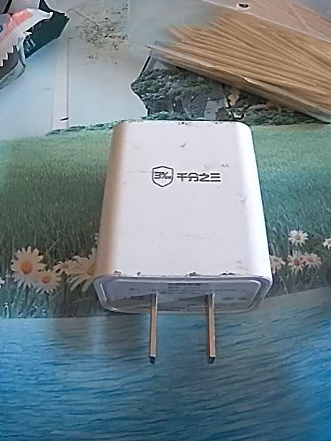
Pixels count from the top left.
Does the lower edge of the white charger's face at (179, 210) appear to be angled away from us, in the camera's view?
No
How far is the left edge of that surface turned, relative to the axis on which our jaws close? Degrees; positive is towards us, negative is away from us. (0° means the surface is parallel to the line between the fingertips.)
-2
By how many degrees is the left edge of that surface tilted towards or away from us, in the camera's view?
Towards by 2°
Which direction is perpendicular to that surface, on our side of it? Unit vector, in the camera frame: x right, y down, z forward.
(0.00, -0.46, -0.89)
